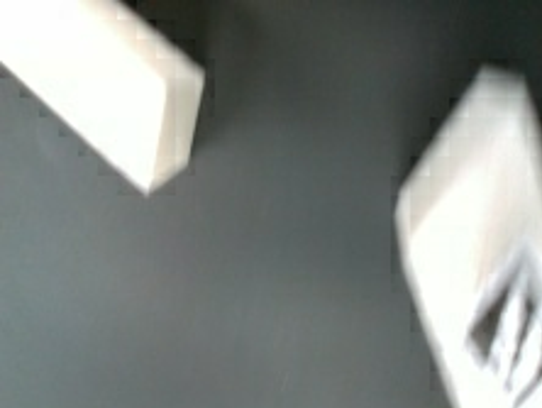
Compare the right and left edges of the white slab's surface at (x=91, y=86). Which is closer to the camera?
The right edge
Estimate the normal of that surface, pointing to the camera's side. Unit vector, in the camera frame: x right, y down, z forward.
(-0.23, 0.22, -0.95)
